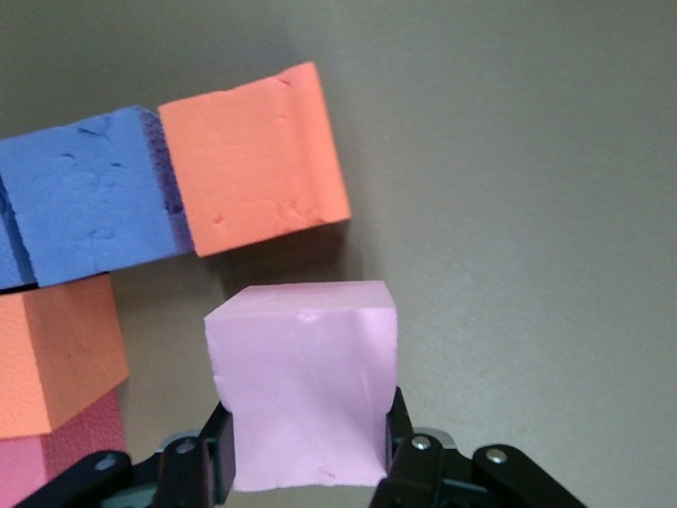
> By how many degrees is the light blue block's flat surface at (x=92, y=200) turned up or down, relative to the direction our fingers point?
0 deg
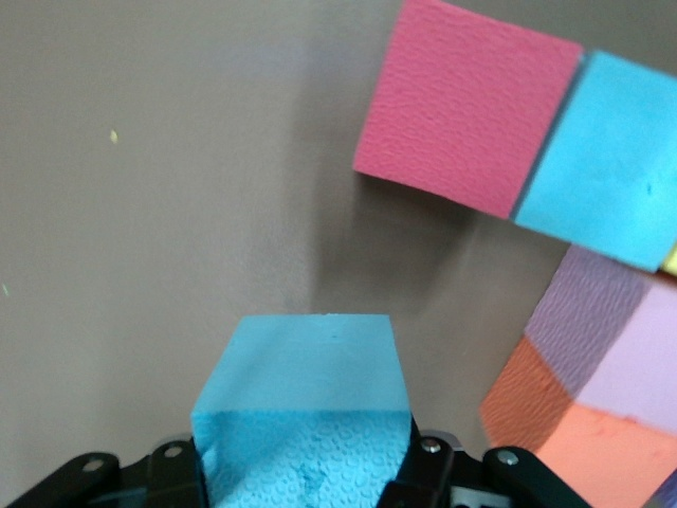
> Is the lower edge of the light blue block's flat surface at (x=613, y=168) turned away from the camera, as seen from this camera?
Yes
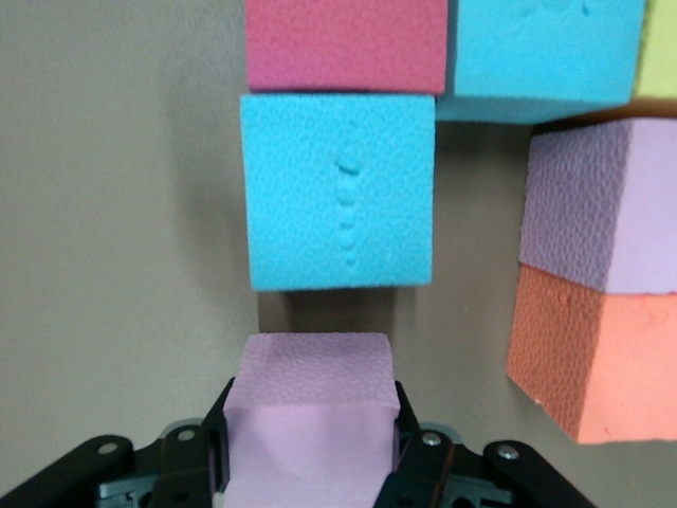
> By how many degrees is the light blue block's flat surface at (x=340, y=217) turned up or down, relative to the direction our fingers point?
6 deg down
